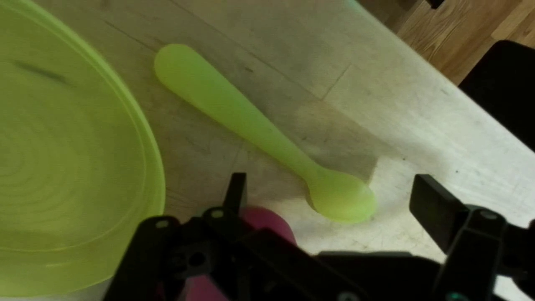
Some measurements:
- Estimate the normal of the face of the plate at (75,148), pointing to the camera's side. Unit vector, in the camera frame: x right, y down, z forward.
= [0.09, 0.52, -0.85]
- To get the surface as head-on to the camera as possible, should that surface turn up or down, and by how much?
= Turn it up by 34 degrees.
